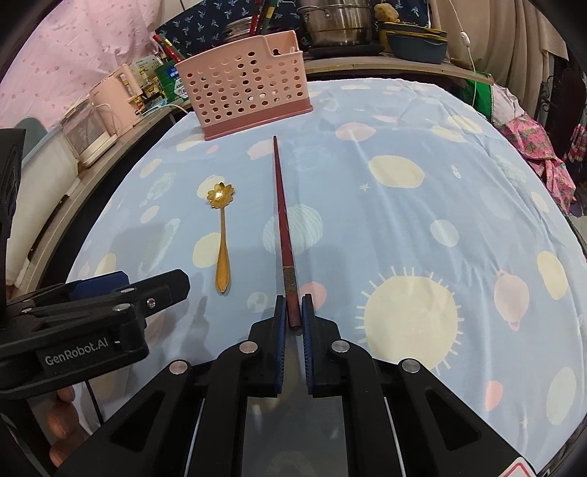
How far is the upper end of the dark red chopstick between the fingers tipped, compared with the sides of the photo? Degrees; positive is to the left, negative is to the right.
6
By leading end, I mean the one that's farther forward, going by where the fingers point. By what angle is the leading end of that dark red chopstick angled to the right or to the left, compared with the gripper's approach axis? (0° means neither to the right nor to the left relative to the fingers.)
8 deg to the left
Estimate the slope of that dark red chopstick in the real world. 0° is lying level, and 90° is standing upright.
1 deg
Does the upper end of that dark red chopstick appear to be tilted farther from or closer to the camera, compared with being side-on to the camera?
farther from the camera
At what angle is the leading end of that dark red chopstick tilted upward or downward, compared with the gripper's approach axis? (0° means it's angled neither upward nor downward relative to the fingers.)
36 deg upward
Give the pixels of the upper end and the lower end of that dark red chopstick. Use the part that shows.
(274, 136) and (296, 333)
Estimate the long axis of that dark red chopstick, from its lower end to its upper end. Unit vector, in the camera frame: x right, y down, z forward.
[-0.11, -0.75, 0.65]
